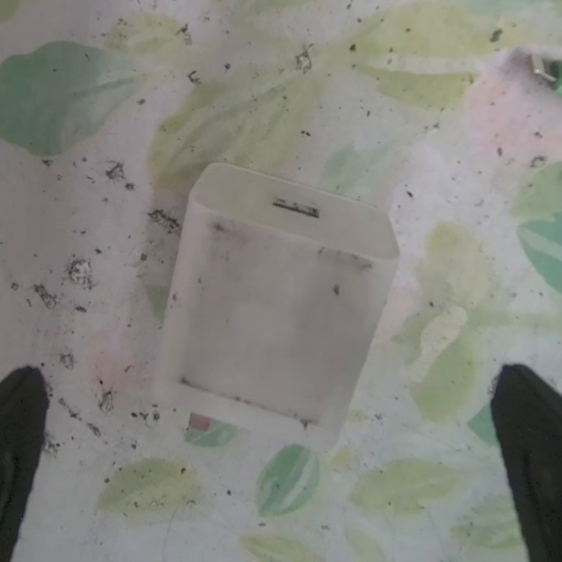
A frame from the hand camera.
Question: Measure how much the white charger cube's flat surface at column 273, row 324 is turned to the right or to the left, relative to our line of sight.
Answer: 7 deg to the left

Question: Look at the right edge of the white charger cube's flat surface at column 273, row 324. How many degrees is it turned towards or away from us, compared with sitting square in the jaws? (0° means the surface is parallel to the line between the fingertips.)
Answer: 5 deg towards us

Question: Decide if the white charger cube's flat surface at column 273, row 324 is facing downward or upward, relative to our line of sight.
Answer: downward

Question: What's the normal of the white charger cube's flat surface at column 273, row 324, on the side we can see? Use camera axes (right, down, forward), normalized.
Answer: [-0.08, 0.52, -0.85]

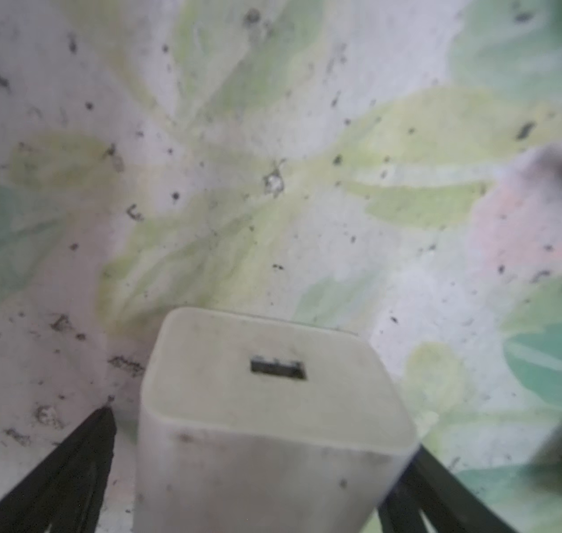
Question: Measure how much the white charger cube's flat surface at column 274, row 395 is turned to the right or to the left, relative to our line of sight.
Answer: 19 deg to the right

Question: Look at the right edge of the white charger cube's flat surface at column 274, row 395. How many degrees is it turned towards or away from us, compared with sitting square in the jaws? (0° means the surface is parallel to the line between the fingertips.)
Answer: 11 deg away from us

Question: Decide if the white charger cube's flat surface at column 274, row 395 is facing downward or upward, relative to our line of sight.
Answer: upward

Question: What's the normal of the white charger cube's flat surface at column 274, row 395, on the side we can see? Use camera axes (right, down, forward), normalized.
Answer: [0.26, -0.83, -0.49]

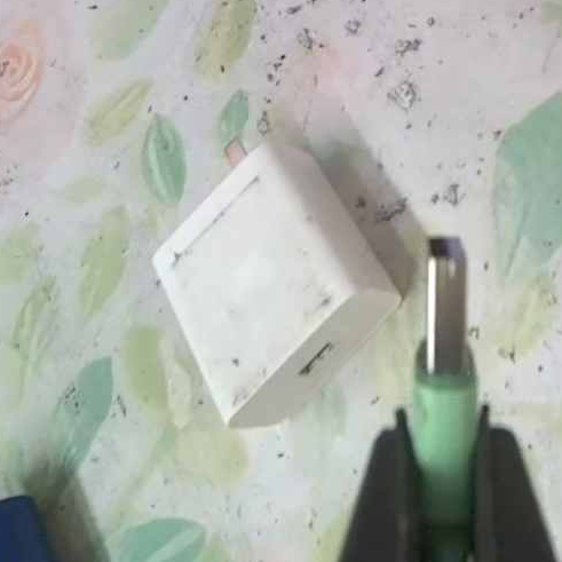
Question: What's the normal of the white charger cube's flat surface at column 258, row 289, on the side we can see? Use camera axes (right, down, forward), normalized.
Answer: [-0.57, -0.09, -0.82]

